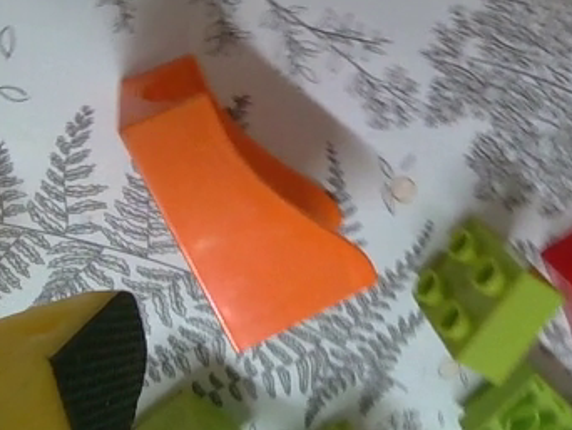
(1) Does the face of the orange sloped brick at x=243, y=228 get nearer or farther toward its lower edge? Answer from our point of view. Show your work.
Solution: Normal (right, down, forward): [0.21, 0.49, -0.85]
Result: Farther.
